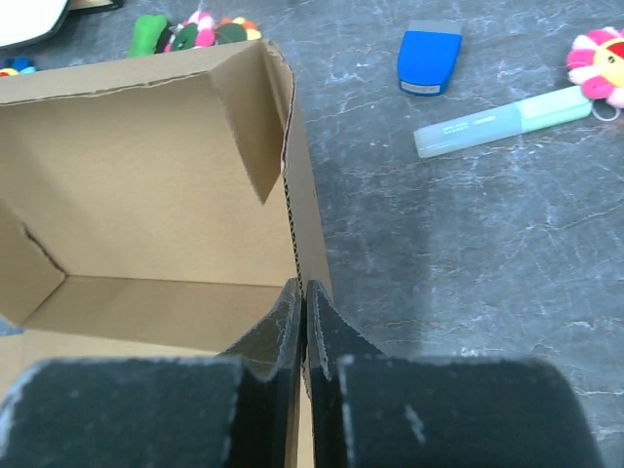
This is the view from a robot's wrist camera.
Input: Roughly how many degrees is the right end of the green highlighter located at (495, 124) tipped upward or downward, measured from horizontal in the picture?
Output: 15° up
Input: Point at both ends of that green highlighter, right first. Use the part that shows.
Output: (591, 98) and (416, 146)
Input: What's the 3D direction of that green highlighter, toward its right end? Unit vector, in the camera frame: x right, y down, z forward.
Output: [0.94, -0.22, -0.27]
